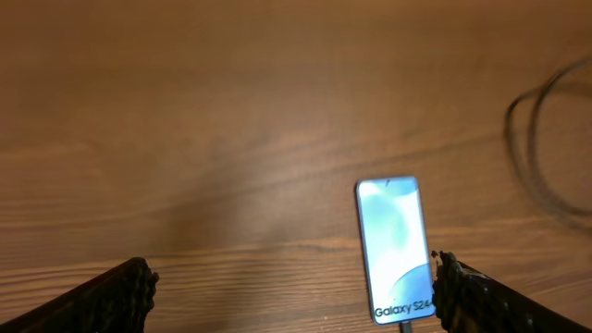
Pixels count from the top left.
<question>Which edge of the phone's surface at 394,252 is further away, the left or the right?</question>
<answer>Right</answer>
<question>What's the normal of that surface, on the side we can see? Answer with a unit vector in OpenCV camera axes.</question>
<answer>x=0.13, y=-0.15, z=-0.98</answer>
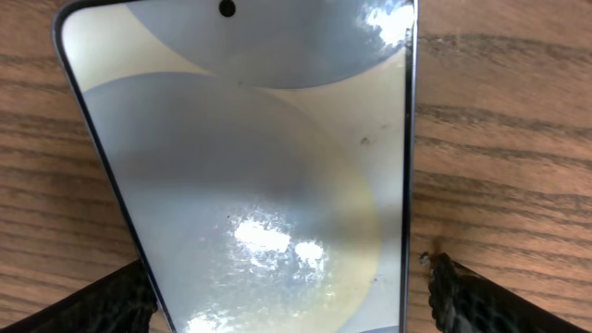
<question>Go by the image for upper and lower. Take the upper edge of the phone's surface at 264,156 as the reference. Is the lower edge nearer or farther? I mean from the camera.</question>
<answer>Farther</answer>
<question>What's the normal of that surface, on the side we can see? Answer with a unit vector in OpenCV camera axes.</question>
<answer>x=0.03, y=0.36, z=-0.93</answer>
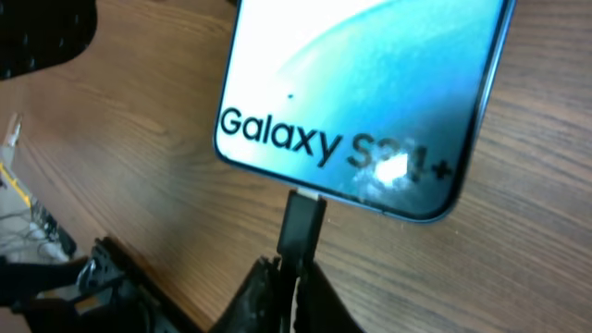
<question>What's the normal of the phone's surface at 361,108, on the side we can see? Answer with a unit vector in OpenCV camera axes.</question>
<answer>x=-0.42, y=0.00, z=-0.91</answer>
